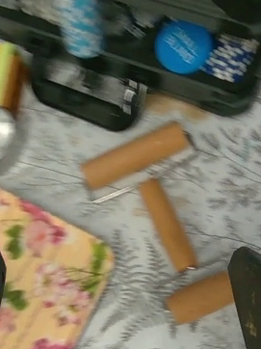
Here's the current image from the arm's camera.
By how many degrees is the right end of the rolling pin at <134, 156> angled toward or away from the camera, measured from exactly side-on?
away from the camera by 1°
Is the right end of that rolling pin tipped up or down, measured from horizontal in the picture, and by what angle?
up by 26°
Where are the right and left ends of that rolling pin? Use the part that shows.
<185, 131> and <84, 180>
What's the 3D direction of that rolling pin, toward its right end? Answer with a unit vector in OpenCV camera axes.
(0.90, -0.43, 0.00)
